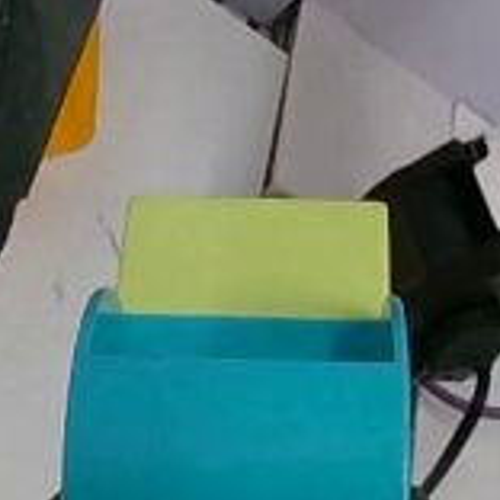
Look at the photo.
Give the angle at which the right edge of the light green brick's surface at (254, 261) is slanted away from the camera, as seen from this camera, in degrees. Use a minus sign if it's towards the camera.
-3
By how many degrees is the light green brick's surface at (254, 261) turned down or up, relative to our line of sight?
38° up
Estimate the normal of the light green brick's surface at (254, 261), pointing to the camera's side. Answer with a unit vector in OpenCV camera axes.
x=-0.05, y=-0.62, z=-0.78
